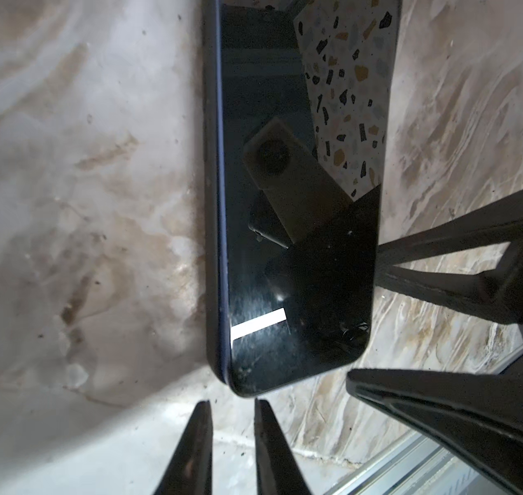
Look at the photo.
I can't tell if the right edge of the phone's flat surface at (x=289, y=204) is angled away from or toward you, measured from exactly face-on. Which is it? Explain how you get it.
Normal (right, down, forward): [0.43, 0.15, -0.89]
Result: Away
